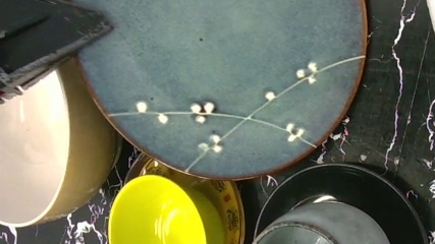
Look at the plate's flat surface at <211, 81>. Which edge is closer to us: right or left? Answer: right
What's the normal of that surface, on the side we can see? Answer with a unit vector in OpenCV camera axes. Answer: [-0.14, -0.05, -0.99]
